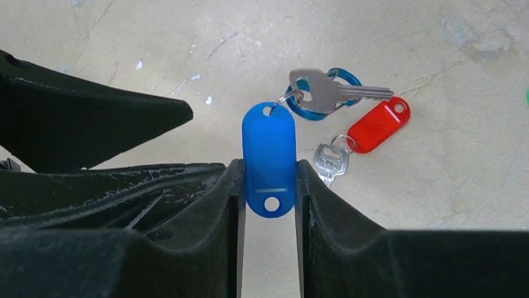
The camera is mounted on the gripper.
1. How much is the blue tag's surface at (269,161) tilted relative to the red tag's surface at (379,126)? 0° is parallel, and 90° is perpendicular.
22°
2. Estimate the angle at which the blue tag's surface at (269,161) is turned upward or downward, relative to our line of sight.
downward by 12°
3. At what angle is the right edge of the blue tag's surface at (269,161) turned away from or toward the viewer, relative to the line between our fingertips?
away from the viewer by 4°
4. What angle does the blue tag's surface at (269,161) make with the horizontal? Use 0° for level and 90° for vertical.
20°
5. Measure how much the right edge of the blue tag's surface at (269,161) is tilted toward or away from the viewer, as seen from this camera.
away from the viewer by 3°
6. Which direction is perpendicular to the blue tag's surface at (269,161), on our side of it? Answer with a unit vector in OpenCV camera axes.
(0.03, 0.17, -0.99)
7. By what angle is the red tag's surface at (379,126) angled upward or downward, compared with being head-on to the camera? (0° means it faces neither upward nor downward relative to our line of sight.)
0°
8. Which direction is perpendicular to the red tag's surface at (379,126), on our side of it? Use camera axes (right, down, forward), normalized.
(-0.33, 0.06, -0.94)
